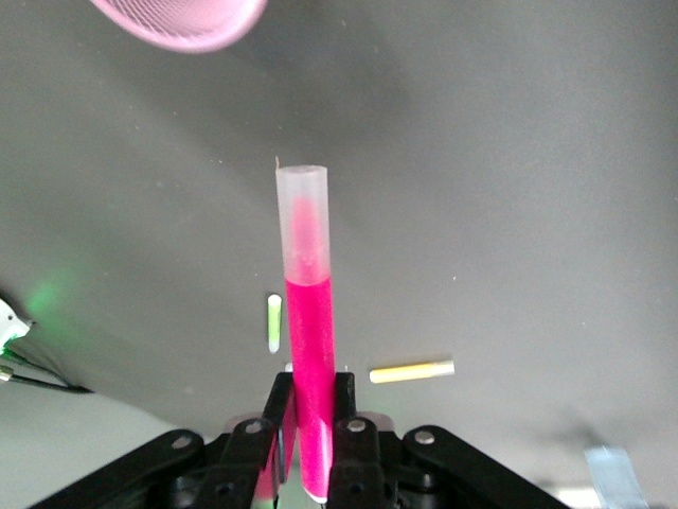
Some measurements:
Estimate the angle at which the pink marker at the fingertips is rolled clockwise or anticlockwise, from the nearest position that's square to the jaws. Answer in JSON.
{"direction": "anticlockwise", "degrees": 1}
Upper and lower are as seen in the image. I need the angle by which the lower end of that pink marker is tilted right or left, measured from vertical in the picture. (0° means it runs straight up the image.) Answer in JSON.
{"direction": "right", "degrees": 3}
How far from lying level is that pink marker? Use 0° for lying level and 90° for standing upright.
34 deg
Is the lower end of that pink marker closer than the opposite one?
nope
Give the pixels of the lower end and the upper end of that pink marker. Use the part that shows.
x=321, y=502 and x=301, y=167
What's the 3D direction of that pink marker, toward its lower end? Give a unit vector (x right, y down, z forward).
x=0.04, y=0.97, z=0.25
